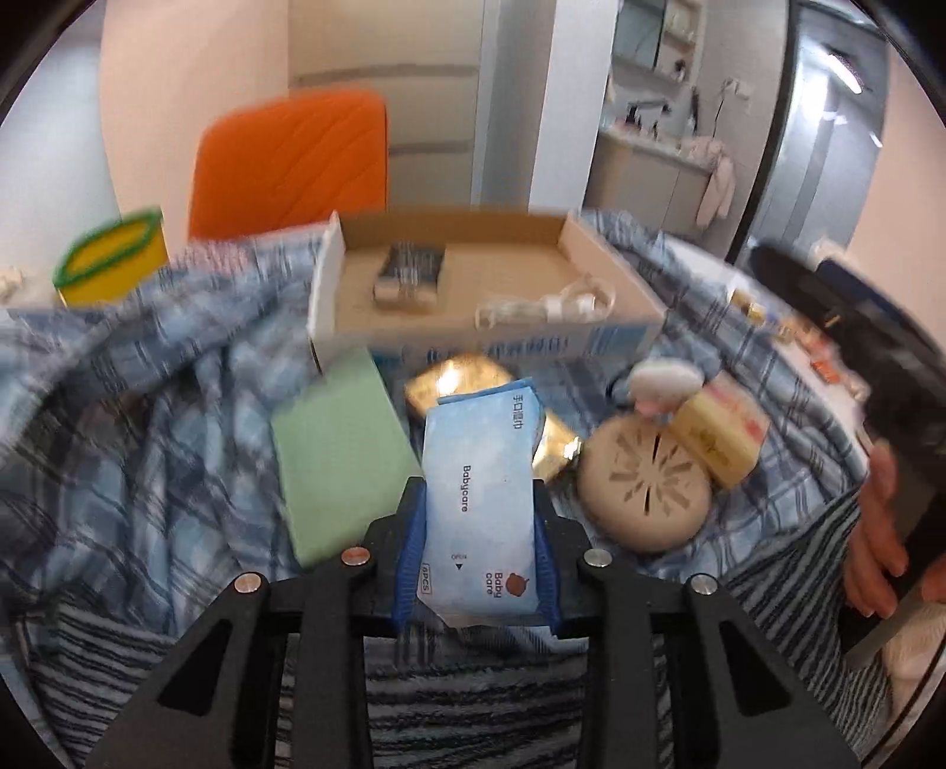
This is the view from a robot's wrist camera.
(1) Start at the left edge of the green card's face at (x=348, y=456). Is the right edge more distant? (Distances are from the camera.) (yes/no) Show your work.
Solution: Normal (right, down, forward): (-0.18, -0.60, -0.78)
Result: No.
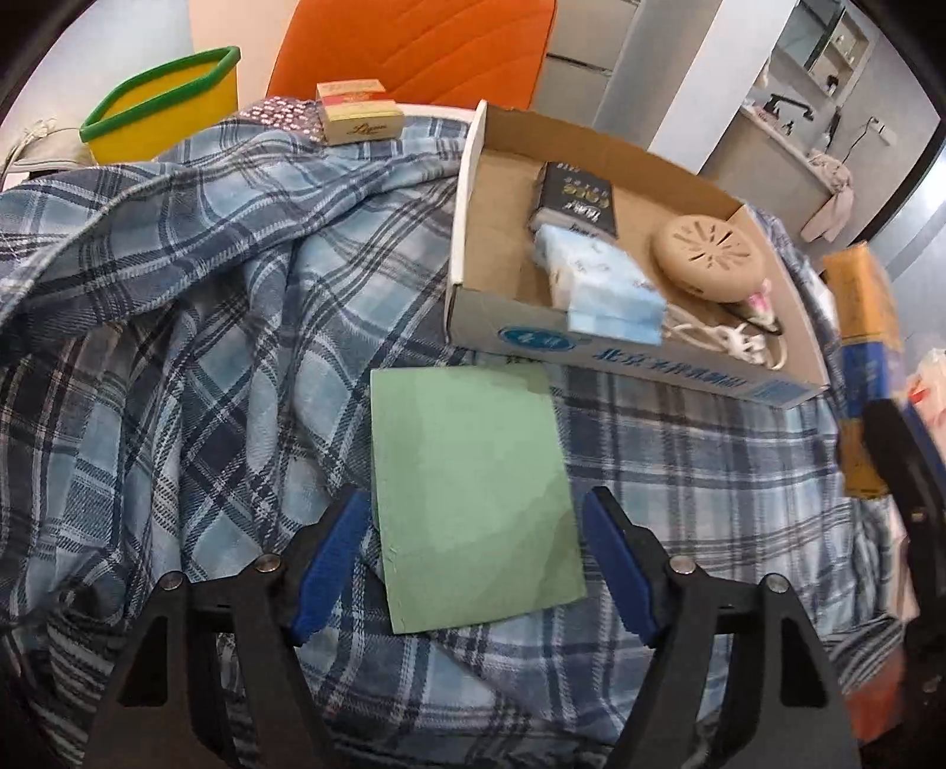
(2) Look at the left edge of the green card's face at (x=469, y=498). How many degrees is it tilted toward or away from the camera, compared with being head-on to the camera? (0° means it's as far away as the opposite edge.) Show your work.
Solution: Normal (right, down, forward): (0.20, -0.40, -0.90)
Result: Toward by 11 degrees.
